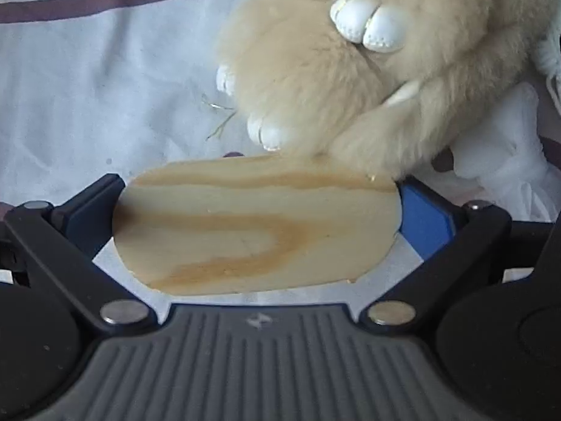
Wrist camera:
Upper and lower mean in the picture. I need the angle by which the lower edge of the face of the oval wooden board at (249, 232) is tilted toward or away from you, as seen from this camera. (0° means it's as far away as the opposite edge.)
22 degrees away.
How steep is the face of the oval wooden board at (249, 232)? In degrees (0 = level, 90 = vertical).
17 degrees.
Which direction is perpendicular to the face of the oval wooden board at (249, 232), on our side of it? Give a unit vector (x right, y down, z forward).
[0.06, 0.33, -0.94]
